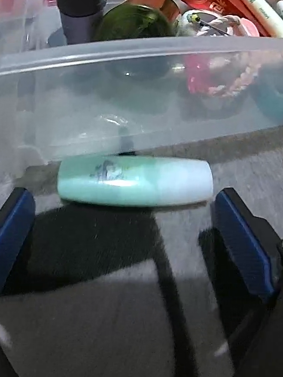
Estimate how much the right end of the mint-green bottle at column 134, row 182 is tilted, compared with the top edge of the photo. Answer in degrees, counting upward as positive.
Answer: -1
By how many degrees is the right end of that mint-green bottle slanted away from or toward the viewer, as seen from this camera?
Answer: away by 5°
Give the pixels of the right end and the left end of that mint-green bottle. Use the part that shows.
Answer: column 212, row 181 and column 56, row 179
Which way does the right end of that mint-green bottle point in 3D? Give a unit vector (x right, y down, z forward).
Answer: (0.99, 0.01, 0.11)
